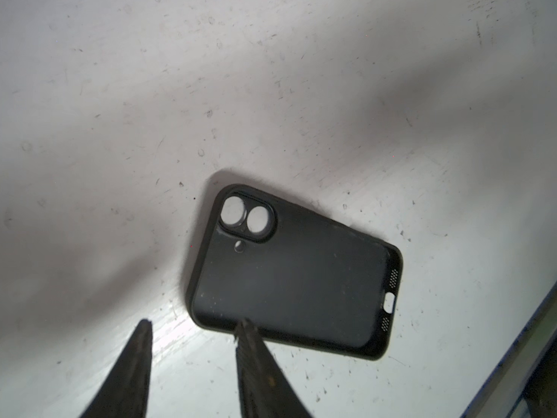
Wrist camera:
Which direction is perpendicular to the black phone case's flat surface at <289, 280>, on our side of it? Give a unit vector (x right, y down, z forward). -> (0.59, 0.06, -0.81)
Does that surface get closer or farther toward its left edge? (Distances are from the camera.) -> closer
